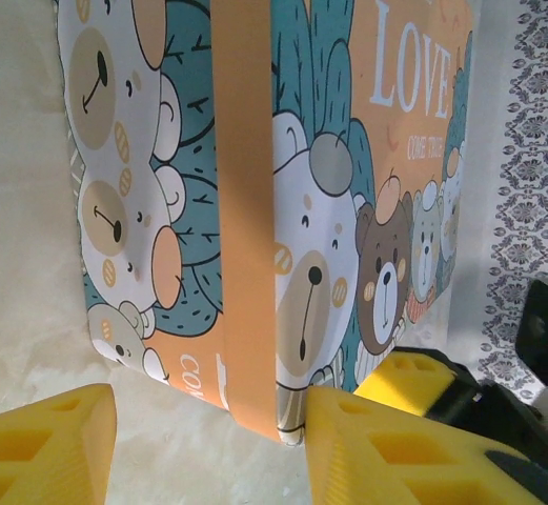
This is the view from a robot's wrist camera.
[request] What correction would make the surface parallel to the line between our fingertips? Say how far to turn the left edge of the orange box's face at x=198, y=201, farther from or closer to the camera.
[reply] Turn it 42 degrees closer to the camera.
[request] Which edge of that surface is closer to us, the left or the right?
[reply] The right edge.
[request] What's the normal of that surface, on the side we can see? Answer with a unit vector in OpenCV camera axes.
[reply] (-0.55, 0.18, -0.82)
